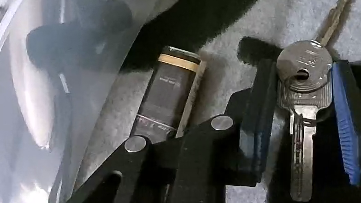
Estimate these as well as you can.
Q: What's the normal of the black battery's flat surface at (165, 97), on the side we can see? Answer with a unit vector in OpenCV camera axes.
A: (-0.29, -0.24, -0.93)
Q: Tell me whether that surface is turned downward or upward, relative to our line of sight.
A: up
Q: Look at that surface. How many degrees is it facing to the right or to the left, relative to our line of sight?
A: left by 20°
